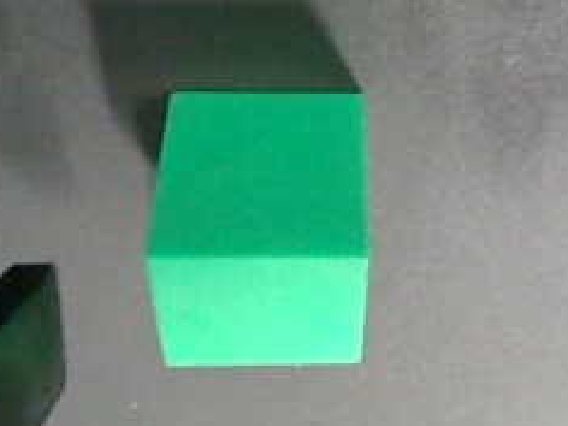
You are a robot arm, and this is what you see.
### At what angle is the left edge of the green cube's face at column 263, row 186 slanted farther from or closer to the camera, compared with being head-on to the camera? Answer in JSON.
{"direction": "farther", "degrees": 3}

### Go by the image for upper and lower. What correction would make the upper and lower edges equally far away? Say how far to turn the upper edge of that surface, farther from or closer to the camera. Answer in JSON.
{"turn": "closer", "degrees": 33}

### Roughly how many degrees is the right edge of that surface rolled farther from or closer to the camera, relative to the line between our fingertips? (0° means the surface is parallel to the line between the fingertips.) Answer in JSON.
{"direction": "farther", "degrees": 4}

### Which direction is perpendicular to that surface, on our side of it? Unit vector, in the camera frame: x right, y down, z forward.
[-0.04, -0.51, -0.86]

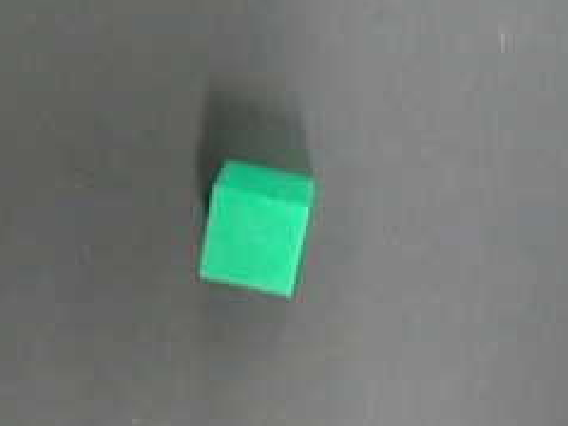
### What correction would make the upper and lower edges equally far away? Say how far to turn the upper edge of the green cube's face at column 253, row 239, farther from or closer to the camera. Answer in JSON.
{"turn": "farther", "degrees": 18}

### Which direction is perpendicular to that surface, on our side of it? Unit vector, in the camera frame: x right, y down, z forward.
[-0.13, 0.28, -0.95]

